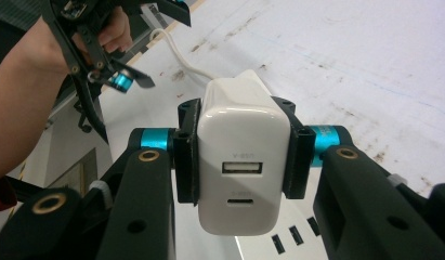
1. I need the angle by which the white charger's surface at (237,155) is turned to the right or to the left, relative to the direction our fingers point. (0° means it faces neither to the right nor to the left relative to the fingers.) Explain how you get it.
Normal (right, down, forward): [0.02, 0.34, -0.94]
Fingers: [-0.03, -0.31, 0.95]
Result: left by 1 degree
